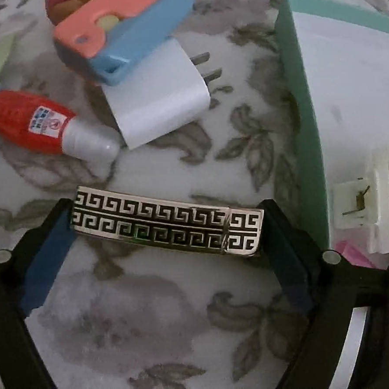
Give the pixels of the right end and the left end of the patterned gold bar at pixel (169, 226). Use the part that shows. (267, 236) and (72, 207)
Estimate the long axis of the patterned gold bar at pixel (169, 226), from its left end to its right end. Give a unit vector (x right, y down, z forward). x=0.99, y=0.13, z=0.02
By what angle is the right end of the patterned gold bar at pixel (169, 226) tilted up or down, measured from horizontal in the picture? down by 8°
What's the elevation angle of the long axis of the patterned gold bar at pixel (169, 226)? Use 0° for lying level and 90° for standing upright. 1°
